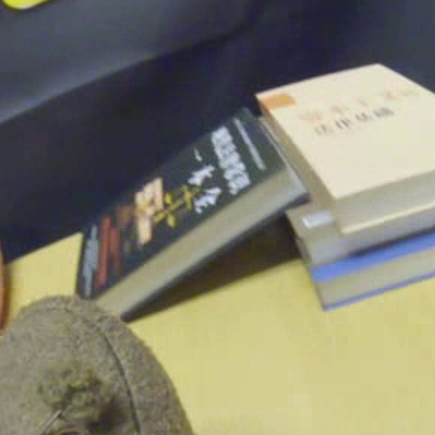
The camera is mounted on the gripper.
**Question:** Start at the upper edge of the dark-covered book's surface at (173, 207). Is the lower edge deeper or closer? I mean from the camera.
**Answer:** closer

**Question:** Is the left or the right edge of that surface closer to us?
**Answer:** right

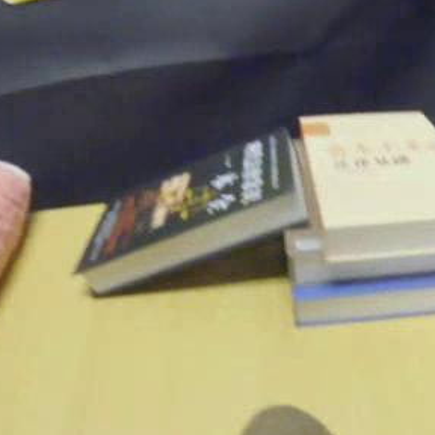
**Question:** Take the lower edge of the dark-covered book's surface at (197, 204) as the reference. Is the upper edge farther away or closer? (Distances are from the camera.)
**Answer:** farther away

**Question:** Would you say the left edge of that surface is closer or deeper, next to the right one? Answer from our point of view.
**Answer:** deeper

